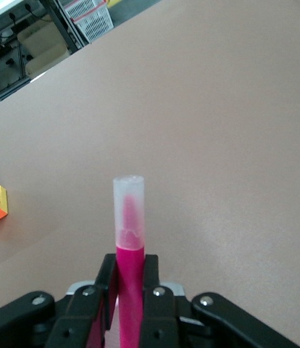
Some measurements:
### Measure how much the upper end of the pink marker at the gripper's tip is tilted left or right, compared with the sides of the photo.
1° left

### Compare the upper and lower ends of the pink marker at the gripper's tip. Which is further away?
The lower end

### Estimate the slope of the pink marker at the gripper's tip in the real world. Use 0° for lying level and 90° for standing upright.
43°

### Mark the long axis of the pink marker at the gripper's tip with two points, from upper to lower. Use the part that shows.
(128, 175) and (131, 347)

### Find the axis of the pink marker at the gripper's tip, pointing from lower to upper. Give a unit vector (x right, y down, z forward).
x=0.00, y=-0.99, z=-0.16

